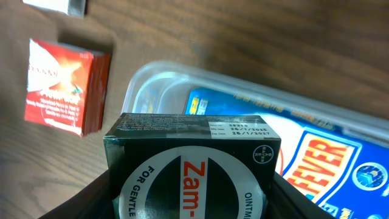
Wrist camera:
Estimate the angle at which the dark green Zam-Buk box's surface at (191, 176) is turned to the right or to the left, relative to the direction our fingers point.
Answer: 2 deg right
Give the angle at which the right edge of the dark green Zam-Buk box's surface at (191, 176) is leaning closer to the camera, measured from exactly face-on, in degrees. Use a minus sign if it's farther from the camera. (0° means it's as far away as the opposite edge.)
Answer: -2
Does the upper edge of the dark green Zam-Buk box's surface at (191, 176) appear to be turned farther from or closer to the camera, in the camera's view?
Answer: closer
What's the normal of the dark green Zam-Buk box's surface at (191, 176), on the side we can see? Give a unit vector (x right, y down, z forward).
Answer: x=0.04, y=0.26, z=-0.96
